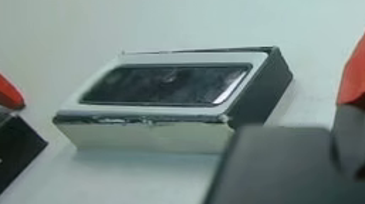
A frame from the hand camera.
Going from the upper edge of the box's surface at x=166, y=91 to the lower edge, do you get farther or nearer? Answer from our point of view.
nearer
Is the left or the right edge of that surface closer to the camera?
right
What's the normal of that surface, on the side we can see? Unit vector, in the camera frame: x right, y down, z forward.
[-0.49, -0.70, -0.52]
